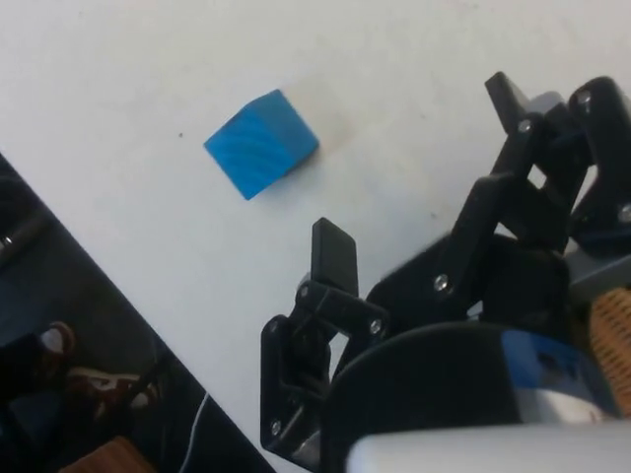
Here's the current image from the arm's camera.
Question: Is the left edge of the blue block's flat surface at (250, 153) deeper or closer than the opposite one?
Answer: deeper

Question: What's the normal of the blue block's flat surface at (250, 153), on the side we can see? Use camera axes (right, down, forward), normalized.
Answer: x=-0.33, y=0.39, z=-0.86

